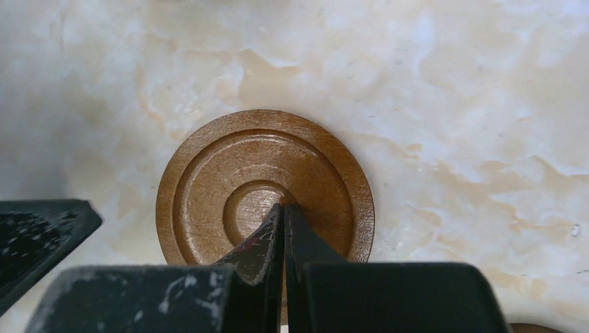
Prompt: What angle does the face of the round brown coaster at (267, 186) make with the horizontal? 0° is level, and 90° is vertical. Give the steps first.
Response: Normal (right, down, forward): x=-0.11, y=0.08, z=-0.99
Up: x=-0.09, y=0.10, z=-0.99
Result: 1°.

